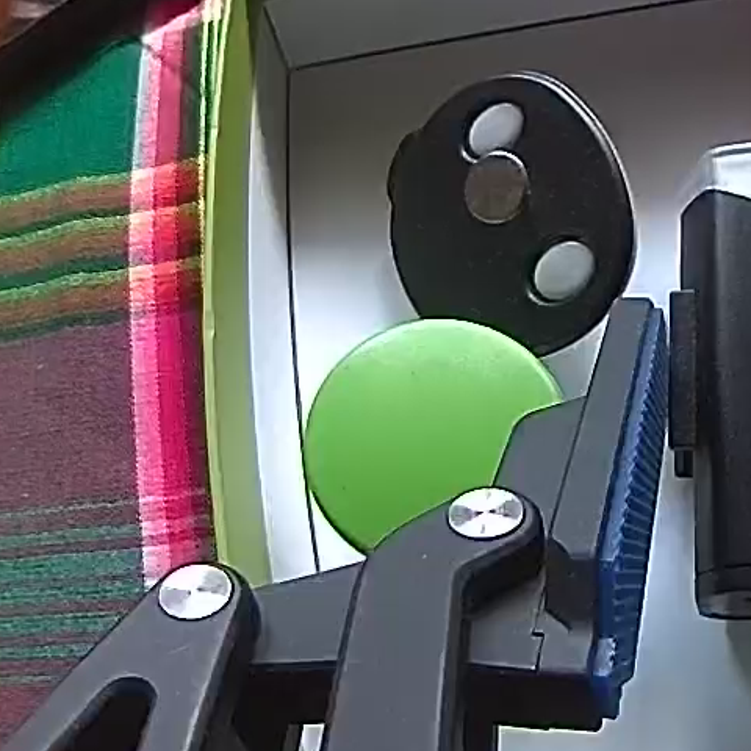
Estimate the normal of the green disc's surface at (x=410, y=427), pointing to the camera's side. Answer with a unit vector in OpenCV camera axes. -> [-0.23, -0.40, -0.88]
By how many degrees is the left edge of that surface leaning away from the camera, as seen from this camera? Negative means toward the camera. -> 13
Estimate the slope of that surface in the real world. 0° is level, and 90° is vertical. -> 1 deg
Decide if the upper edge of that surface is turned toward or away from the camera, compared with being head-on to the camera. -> away
